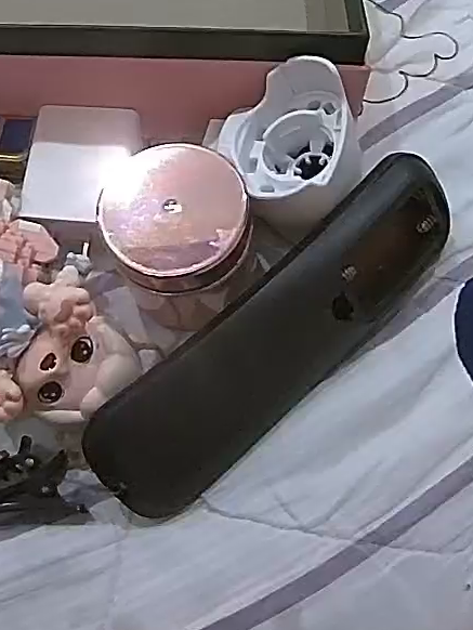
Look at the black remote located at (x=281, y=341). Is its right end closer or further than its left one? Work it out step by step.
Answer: Ends: right (x=439, y=175); left (x=110, y=491)
Axis, left to right (right, down, forward): [0.71, -0.66, 0.25]
Result: Further
